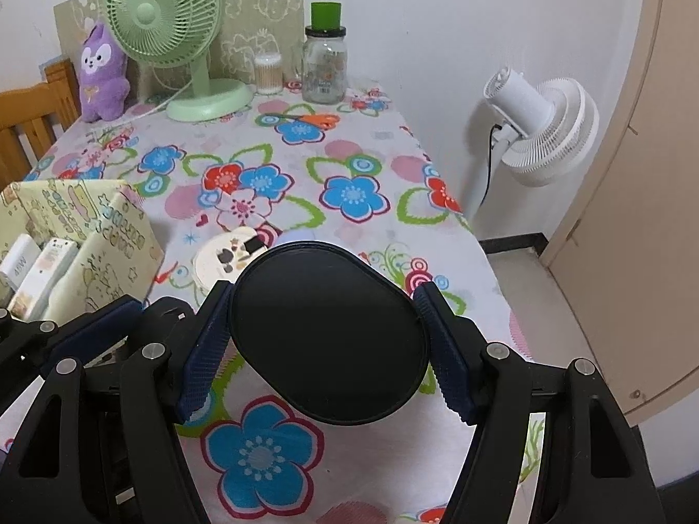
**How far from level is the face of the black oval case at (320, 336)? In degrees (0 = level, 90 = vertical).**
9 degrees

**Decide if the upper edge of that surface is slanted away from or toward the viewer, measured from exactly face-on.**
away

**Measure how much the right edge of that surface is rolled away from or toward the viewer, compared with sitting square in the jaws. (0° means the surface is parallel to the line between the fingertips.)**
toward by 4 degrees

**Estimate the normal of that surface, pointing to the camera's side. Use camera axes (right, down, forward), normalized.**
[0.00, -0.50, -0.87]

